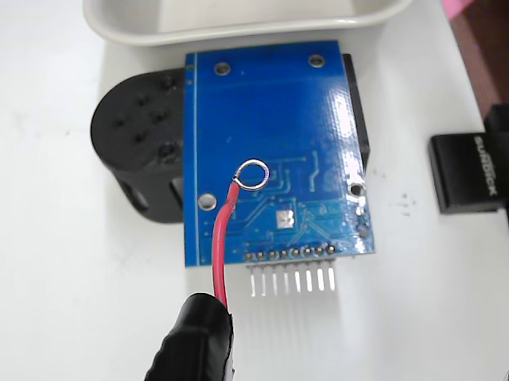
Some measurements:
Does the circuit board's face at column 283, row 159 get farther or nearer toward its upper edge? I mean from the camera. farther
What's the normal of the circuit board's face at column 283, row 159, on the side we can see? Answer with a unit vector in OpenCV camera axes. x=-0.09, y=-0.44, z=-0.89
